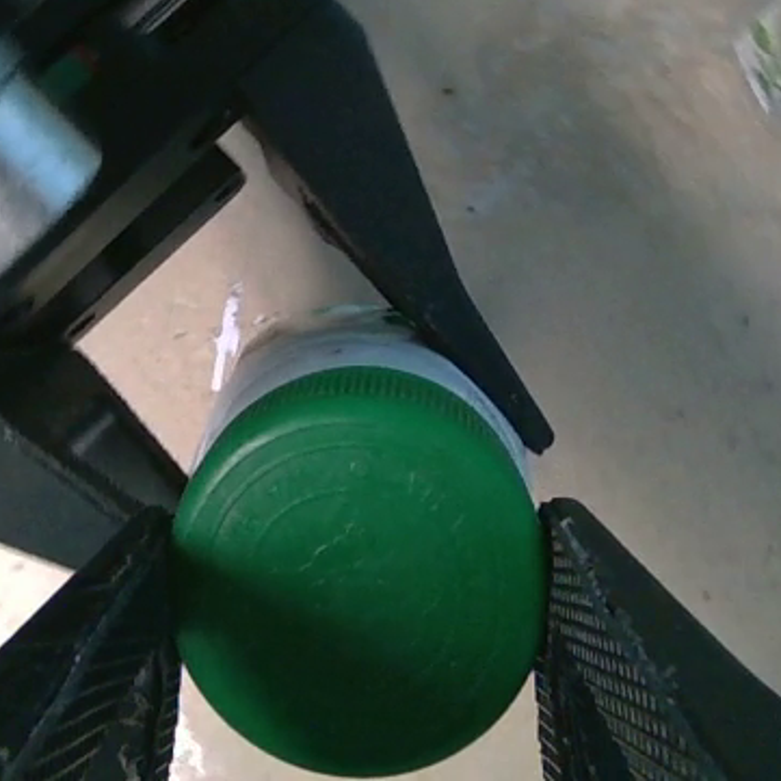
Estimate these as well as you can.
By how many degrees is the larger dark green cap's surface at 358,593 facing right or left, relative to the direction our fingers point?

3° left.

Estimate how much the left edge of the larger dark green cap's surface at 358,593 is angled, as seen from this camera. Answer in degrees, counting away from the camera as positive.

3

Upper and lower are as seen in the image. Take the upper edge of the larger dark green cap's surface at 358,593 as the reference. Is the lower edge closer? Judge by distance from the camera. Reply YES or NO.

NO

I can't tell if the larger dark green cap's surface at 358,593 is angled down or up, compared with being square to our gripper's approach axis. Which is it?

Up.

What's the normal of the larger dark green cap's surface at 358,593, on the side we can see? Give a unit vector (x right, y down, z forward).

(-0.01, 0.20, -0.98)

